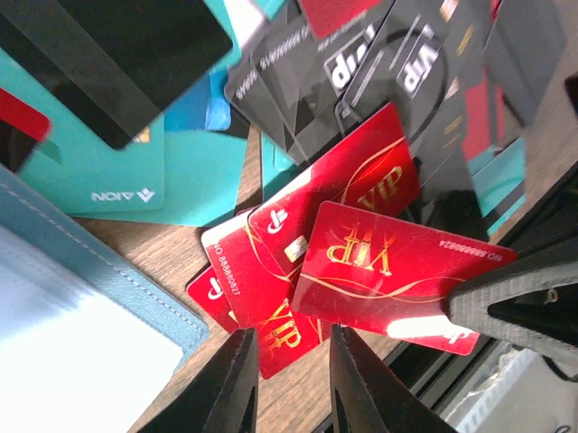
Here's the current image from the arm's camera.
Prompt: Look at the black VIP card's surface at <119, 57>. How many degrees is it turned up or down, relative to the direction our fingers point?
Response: Up by 8 degrees.

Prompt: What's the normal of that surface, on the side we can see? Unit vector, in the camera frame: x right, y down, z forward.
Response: [0.52, 0.23, -0.82]

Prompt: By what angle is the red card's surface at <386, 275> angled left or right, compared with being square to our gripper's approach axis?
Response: Left by 1 degree.

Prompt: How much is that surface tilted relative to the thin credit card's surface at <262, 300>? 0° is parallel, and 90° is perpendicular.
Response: 31 degrees.

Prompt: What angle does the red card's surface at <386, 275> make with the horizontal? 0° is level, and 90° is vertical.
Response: 33 degrees.

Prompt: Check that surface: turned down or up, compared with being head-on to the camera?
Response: Down.

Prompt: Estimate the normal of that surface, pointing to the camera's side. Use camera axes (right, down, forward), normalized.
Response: [-0.03, 0.22, -0.98]

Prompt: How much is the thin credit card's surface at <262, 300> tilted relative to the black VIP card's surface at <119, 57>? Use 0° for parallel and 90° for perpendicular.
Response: 4 degrees.

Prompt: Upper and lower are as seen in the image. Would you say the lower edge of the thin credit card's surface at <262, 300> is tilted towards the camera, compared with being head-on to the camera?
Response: No.

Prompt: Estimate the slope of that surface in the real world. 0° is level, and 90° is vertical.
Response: 4 degrees.

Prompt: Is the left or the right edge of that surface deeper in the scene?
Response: The right edge.

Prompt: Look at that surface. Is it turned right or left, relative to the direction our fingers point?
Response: Right.

